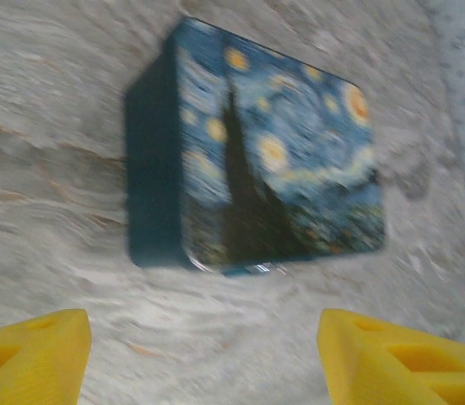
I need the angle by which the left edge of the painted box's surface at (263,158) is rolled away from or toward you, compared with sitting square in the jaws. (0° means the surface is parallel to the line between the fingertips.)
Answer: Toward me by 35°
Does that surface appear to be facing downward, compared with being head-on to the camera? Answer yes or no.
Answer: No
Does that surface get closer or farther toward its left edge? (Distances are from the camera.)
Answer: Closer
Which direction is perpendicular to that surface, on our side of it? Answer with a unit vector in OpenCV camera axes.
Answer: x=0.65, y=-0.17, z=-0.74
